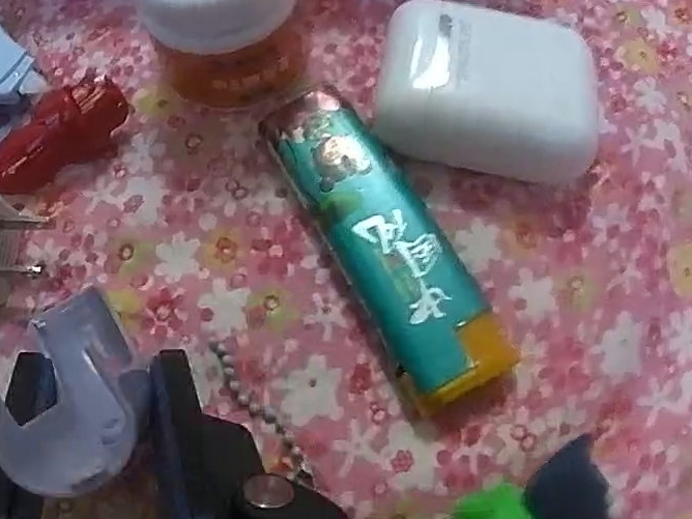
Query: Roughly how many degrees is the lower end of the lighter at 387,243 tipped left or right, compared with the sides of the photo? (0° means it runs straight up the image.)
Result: Right by 32°.
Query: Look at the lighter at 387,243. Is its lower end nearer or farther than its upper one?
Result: Nearer.
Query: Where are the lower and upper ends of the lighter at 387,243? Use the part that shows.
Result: 475,392 and 290,99
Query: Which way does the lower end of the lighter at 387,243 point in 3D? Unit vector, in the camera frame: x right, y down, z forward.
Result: (0.49, 0.80, -0.35)
